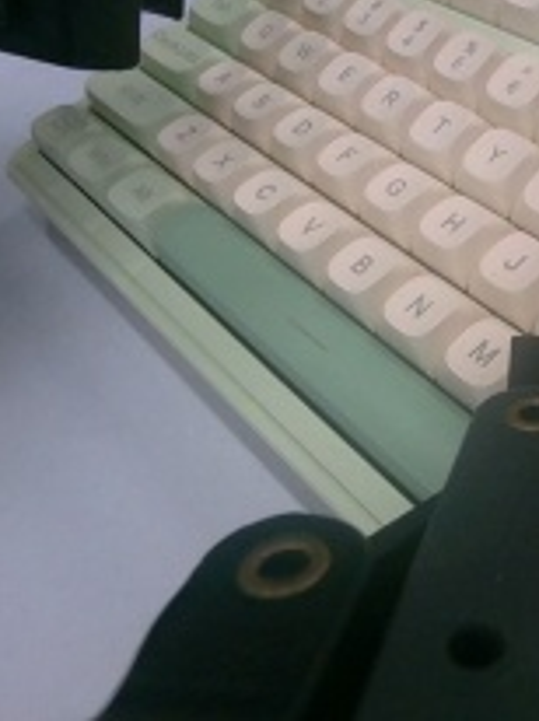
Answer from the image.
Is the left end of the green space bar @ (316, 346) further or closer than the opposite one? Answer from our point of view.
further
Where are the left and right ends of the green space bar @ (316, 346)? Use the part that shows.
(163, 214) and (456, 468)
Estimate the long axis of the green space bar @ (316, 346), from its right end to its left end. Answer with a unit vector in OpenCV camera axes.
x=-0.53, y=-0.52, z=0.67
